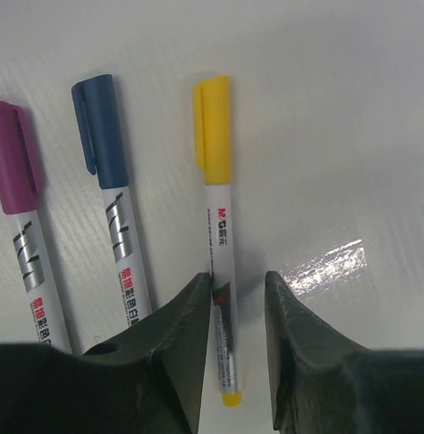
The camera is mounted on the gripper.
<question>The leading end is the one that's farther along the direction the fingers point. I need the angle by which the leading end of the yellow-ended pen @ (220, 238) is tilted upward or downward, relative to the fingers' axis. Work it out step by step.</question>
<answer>Ends: upper (209, 77); lower (232, 405)
Axis, lower to upper (right, down, forward): x=-0.07, y=-0.98, z=-0.18
Fingers: x=0.08, y=-0.73, z=0.68
Result: 54 deg upward.</answer>
